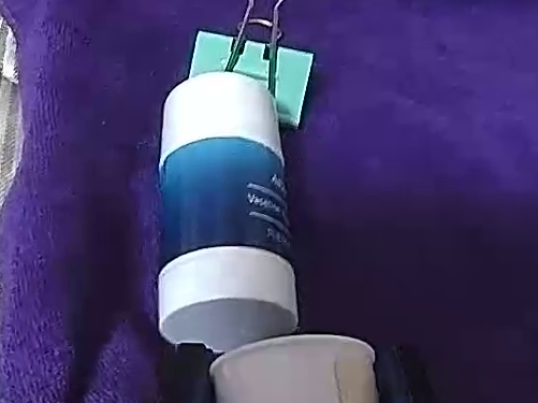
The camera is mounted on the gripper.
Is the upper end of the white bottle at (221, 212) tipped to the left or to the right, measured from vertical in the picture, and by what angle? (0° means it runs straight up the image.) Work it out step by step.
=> Ends: upper (215, 72); lower (229, 351)
Result: To the left by 3 deg.
